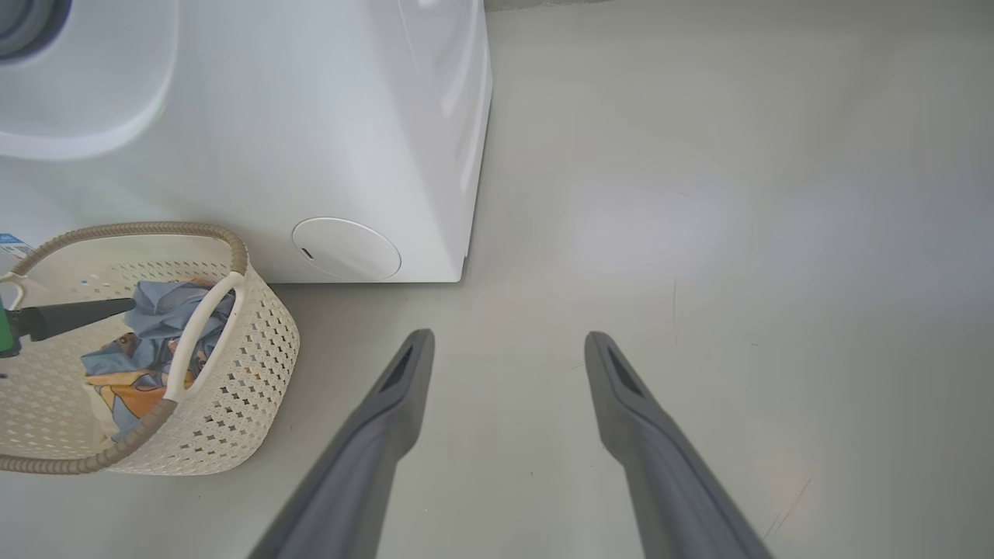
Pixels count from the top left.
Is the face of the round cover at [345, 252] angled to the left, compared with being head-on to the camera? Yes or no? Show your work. Normal (right, down, forward): x=-0.08, y=0.84, z=-0.53
Result: yes
